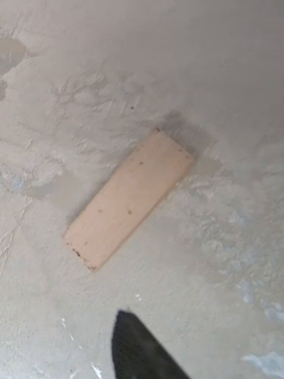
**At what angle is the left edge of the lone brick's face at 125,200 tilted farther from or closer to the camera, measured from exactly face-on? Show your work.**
Normal (right, down, forward): (-0.09, -0.01, -1.00)
Result: Farther by 7 deg

